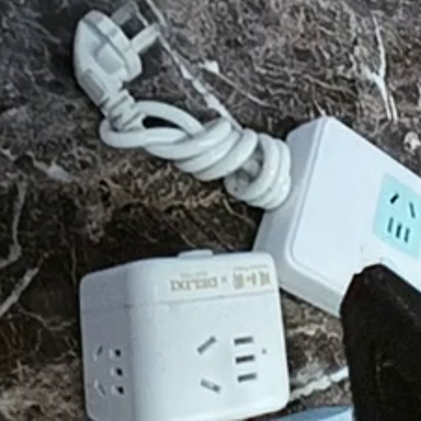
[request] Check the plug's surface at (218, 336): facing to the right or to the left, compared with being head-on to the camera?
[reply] right
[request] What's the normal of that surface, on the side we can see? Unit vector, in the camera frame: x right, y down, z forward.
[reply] (0.52, -0.19, -0.84)
